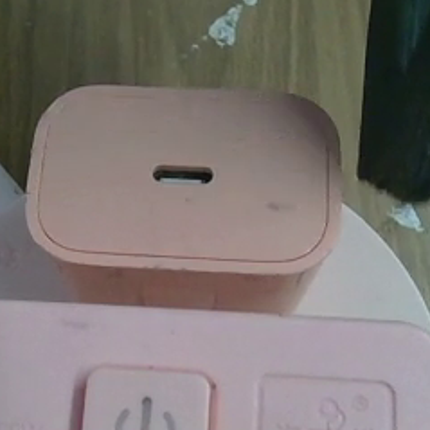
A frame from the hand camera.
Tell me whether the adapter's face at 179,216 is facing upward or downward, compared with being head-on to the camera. up
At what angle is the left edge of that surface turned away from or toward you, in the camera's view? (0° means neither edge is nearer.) 1° toward
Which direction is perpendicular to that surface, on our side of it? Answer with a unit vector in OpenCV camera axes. x=0.06, y=-0.38, z=-0.92
